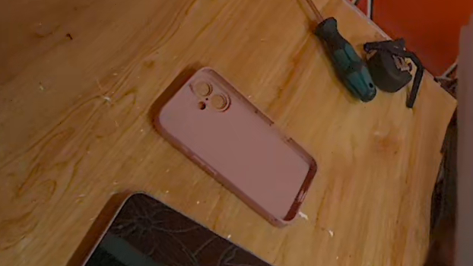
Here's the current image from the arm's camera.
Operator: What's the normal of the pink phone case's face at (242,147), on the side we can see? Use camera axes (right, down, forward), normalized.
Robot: [0.50, -0.43, -0.75]
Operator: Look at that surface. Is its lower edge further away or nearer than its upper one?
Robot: Nearer
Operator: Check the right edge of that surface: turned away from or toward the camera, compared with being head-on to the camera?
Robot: Away
